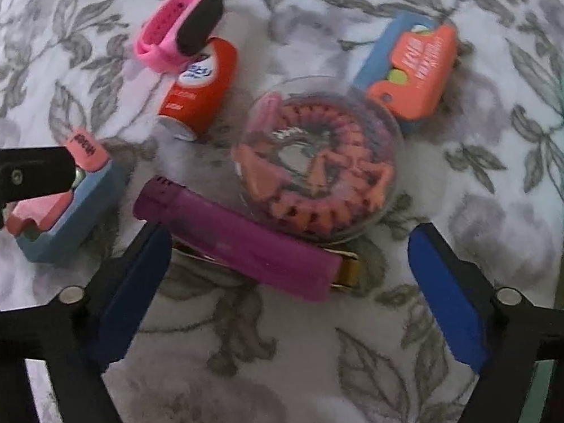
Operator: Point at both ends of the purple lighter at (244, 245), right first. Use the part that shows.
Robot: (352, 292) and (141, 190)
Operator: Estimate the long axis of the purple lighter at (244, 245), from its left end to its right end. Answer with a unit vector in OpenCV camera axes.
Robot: x=0.91, y=0.41, z=-0.12
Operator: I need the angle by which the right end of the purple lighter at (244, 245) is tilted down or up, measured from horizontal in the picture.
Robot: Down by 26°
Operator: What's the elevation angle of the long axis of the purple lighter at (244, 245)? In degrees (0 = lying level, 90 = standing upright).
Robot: 1°
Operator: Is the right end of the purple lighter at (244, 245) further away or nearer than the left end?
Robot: Nearer
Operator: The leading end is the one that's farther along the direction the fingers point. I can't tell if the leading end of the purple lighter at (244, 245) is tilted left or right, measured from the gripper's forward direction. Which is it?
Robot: Left
